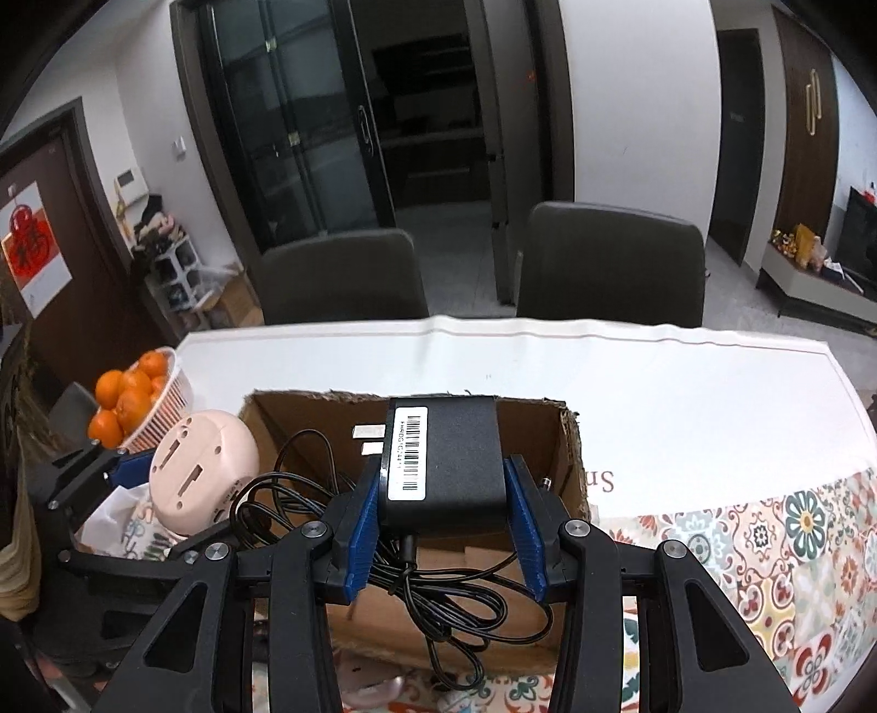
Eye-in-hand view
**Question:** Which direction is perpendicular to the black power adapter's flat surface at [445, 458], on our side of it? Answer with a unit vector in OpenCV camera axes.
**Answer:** [-0.05, -0.71, -0.70]

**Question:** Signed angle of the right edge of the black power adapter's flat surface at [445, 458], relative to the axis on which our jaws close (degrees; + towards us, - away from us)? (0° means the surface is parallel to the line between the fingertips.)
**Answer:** 3

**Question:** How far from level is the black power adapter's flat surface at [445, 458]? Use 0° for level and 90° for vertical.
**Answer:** 6°.

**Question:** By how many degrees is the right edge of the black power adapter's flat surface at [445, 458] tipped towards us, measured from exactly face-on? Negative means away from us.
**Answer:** 2

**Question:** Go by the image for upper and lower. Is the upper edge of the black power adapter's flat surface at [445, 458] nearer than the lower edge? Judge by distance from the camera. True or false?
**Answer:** False.

